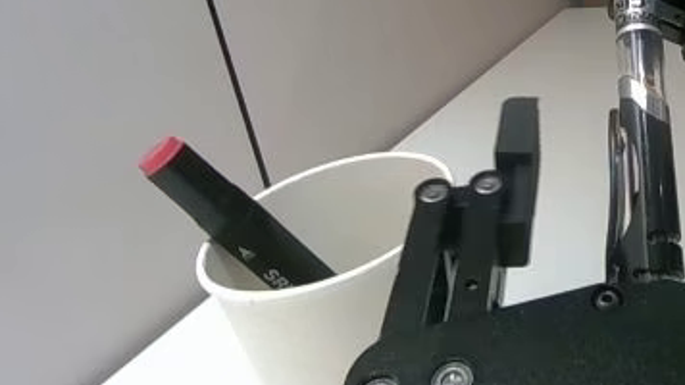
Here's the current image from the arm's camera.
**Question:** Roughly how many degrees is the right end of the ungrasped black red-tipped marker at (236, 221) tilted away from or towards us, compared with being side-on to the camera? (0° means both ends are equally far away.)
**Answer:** Away from us by 15 degrees.

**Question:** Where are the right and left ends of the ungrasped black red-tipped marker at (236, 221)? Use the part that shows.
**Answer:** (318, 292) and (151, 148)

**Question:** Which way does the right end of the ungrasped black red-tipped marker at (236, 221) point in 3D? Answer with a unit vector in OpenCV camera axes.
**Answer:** x=0.69, y=0.65, z=0.32

